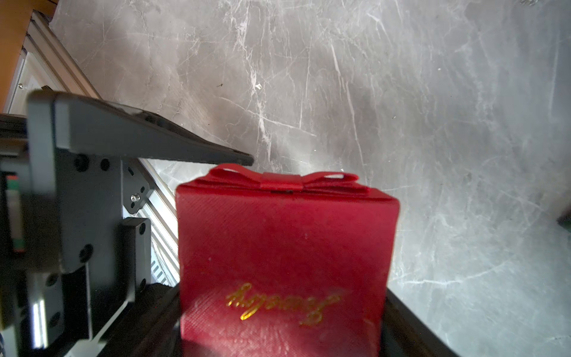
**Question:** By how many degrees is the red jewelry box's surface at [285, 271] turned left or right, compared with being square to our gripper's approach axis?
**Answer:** Left by 2°.

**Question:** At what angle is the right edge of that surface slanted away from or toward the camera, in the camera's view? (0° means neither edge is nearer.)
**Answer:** Toward by 1°.

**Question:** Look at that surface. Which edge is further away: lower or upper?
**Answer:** Lower.

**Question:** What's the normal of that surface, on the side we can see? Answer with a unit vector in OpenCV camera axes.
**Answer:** (-0.01, 0.13, -0.99)

